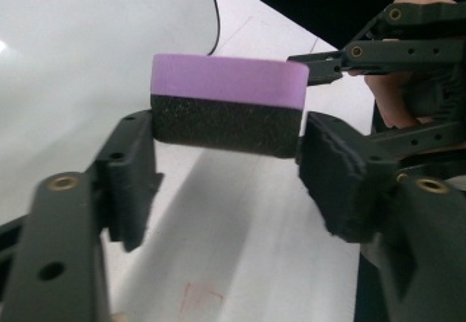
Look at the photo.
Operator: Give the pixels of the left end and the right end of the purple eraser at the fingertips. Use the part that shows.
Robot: column 152, row 75 and column 306, row 87
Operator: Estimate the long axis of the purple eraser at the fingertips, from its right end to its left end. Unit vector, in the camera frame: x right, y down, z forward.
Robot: x=-0.99, y=-0.10, z=0.02
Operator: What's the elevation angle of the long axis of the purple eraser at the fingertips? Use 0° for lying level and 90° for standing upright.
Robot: 22°
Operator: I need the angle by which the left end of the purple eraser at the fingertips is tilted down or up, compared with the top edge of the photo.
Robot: up by 4°
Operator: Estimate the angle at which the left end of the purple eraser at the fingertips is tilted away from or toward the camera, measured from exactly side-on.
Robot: away from the camera by 4°
